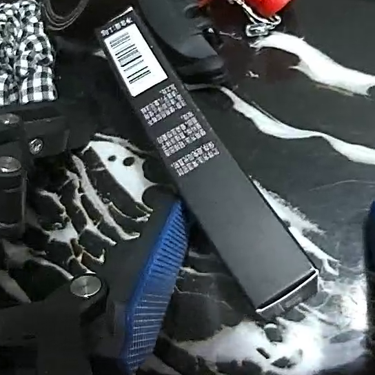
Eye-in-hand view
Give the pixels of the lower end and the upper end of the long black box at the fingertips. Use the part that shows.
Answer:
(296,305) and (114,17)
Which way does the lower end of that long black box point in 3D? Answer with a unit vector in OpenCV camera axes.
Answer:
x=0.45, y=0.76, z=-0.47
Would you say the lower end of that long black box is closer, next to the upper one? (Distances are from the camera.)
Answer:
Yes
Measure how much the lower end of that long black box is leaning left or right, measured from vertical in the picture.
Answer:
Right by 32°
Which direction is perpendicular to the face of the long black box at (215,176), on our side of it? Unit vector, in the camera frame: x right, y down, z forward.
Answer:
x=-0.28, y=-0.39, z=-0.88
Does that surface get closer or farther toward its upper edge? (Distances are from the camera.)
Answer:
Farther
